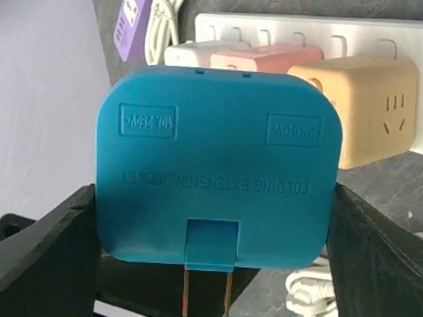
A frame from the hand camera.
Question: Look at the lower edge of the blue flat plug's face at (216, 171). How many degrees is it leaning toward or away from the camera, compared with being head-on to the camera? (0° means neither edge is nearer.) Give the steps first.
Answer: Normal (right, down, forward): (0.00, 0.32, -0.95)
Result: 20° away.

